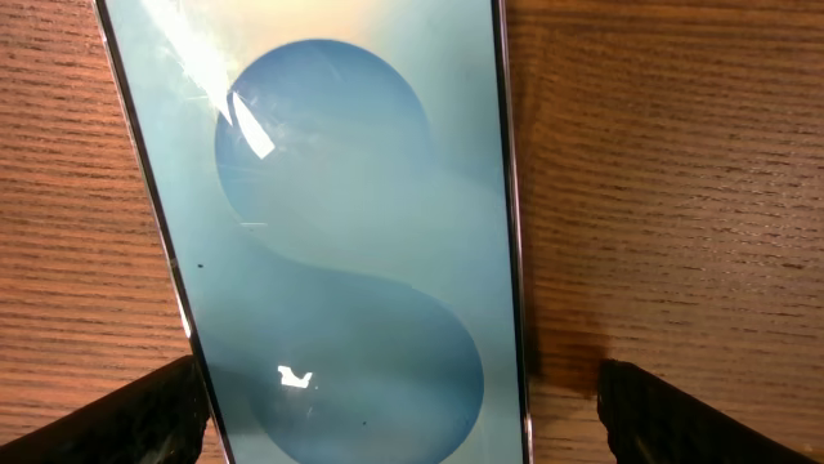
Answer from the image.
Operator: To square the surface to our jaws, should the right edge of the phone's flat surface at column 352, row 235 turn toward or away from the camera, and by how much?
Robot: Turn it toward the camera by 1°.
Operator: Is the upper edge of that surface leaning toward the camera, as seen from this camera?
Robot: Yes.
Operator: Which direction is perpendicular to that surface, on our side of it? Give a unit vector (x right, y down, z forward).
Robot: [0.02, 0.25, -0.97]
